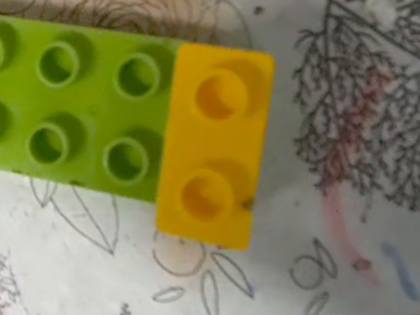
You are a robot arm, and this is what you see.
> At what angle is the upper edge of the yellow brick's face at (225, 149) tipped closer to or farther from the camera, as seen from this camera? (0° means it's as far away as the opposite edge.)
Closer by 6°.
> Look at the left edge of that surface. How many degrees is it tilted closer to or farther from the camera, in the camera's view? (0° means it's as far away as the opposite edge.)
Closer by 1°.
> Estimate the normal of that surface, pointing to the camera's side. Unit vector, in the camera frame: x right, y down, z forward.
(0.00, 0.11, -0.99)
